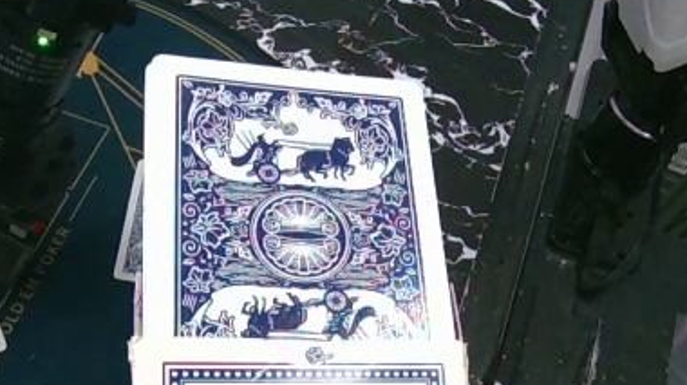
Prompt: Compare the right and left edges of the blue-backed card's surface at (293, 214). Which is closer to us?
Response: the left edge

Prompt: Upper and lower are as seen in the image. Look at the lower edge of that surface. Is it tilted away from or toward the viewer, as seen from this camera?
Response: toward the viewer

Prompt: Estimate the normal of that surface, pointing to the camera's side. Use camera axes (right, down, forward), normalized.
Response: x=0.22, y=-0.56, z=-0.80

